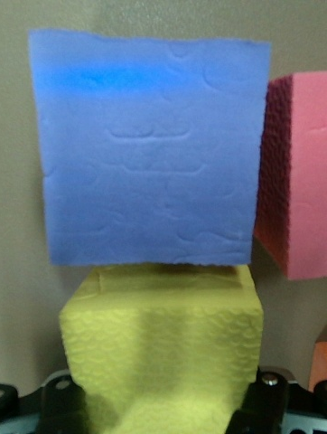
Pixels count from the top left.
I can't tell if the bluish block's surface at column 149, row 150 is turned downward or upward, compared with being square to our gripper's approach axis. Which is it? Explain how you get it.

Normal (right, down, forward): (-0.03, 0.30, -0.95)
Fingers: (0.09, -0.11, 0.99)
Result: Down.

